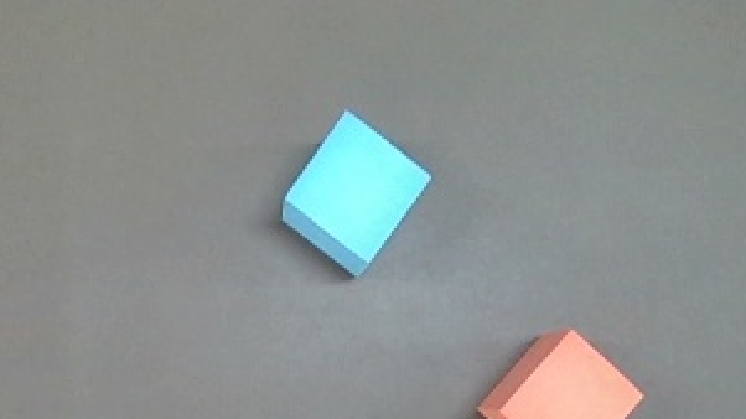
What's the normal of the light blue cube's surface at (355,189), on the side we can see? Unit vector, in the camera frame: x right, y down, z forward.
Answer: [0.09, -0.18, -0.98]
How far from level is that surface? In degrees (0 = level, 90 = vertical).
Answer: 1 degree
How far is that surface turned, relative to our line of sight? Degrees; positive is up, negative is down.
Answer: 12
